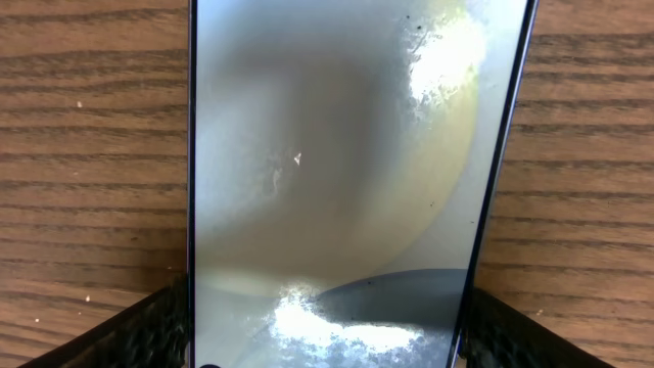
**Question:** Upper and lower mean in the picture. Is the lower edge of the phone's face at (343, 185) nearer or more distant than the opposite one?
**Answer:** More distant

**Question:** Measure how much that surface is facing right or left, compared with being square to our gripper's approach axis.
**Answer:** Left by 3 deg

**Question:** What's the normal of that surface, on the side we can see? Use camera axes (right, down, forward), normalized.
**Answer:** [-0.05, 0.23, -0.97]

